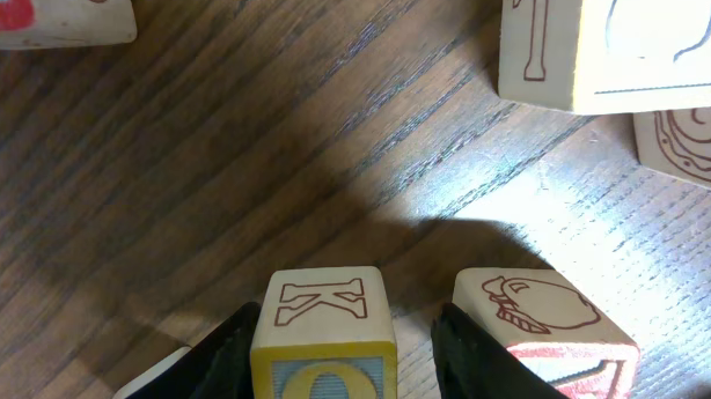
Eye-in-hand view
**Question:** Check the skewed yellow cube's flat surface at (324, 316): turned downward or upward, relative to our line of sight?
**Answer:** Up.

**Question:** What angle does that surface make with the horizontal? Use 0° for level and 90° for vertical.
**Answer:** 89°.

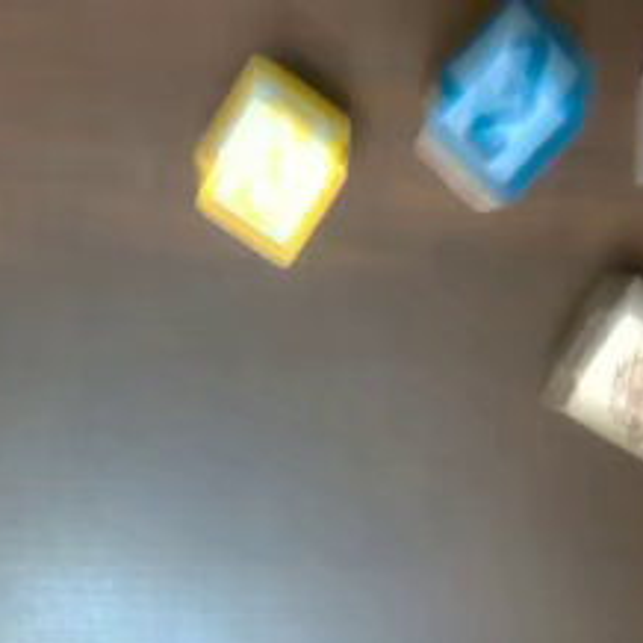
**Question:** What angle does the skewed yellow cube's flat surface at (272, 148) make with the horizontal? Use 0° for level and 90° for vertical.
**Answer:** 1°.

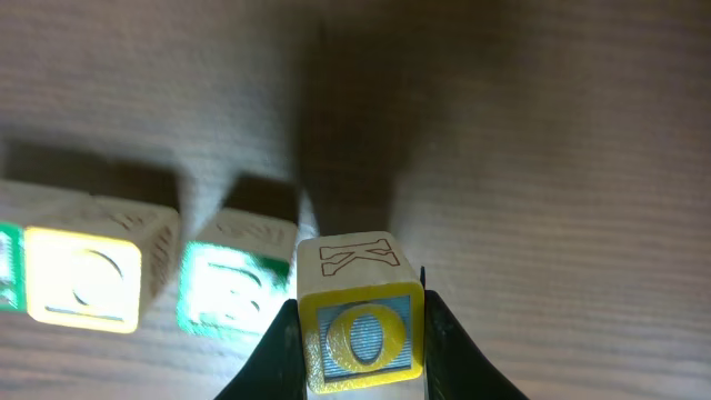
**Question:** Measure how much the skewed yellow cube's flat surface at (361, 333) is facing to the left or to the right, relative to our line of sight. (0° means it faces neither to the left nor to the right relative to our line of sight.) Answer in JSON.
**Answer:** {"direction": "right", "degrees": 8}

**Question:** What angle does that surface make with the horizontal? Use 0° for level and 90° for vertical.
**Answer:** 3°.

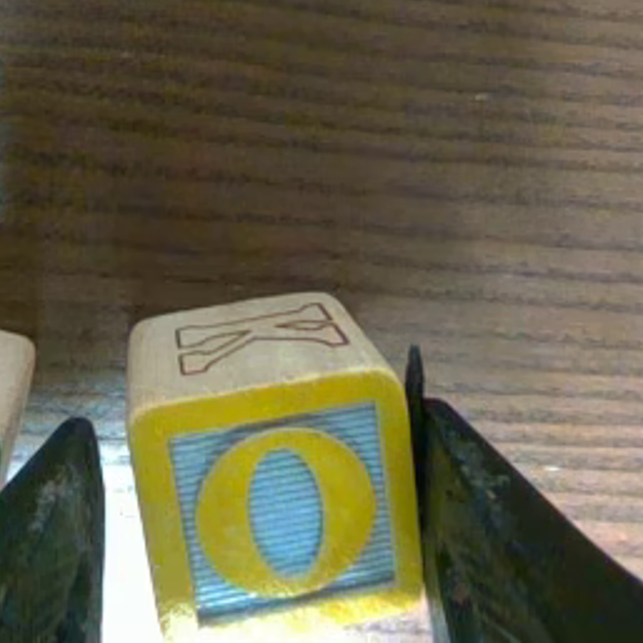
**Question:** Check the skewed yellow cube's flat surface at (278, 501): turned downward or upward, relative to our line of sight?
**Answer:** Down.

